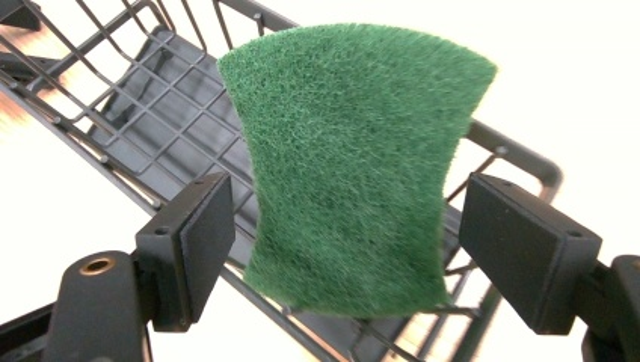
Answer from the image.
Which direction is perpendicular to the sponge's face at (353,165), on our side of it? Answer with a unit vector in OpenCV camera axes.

x=-0.14, y=0.26, z=-0.96

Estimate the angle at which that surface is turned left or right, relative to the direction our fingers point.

left by 8°

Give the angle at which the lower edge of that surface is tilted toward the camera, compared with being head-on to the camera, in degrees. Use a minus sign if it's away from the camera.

-12

